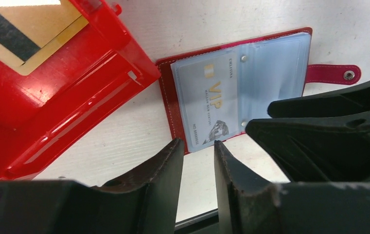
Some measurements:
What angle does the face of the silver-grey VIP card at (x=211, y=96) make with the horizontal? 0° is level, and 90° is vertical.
2°

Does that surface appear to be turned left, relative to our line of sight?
nope

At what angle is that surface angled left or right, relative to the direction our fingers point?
right by 23°

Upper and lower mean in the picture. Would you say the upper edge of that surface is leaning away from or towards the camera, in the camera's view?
towards

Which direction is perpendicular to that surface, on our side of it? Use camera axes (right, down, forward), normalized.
x=0.27, y=0.45, z=-0.85

